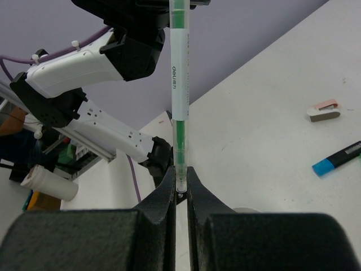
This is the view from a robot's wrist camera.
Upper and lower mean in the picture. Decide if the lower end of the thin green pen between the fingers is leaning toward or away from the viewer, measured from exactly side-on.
Away
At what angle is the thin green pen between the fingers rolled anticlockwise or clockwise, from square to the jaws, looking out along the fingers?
0°
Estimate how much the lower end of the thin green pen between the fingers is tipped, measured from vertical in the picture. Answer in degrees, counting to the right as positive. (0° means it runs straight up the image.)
0
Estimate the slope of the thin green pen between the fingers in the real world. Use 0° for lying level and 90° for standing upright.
48°
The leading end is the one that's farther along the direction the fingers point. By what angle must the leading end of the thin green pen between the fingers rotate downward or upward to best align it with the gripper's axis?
Turn it down by 63°
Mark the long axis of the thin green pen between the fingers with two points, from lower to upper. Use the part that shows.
[180, 192] and [179, 0]
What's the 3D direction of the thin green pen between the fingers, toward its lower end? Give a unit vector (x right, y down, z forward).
(0.00, 0.93, 0.37)
